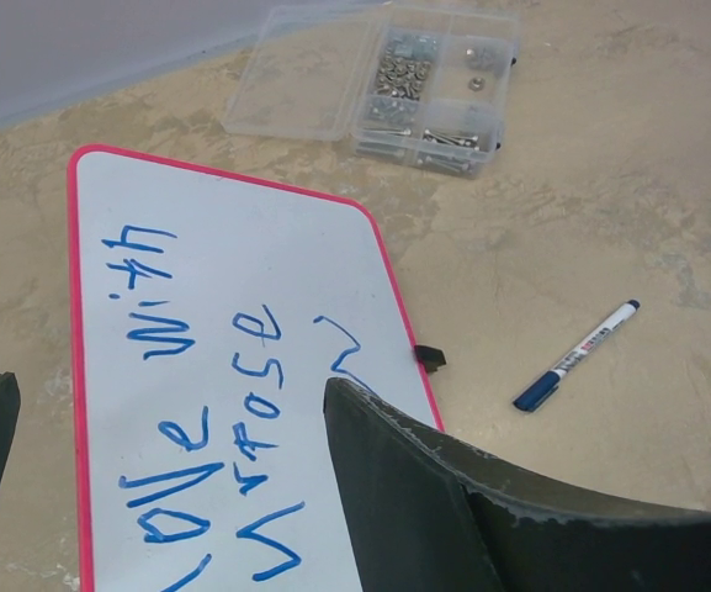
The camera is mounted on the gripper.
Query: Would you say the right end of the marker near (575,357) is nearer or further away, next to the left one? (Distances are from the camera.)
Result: Further away.
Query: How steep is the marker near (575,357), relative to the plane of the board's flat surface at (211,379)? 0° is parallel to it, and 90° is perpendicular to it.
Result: 27°.
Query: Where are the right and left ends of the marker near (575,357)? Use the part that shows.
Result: (635,300) and (519,409)
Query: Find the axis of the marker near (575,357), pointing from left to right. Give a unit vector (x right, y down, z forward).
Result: (0.70, -0.58, 0.42)
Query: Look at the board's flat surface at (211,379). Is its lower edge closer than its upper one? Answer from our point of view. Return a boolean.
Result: True
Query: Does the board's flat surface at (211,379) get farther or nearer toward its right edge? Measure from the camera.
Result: Farther.
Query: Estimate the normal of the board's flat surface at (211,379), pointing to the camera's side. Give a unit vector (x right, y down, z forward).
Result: (0.64, -0.45, -0.62)
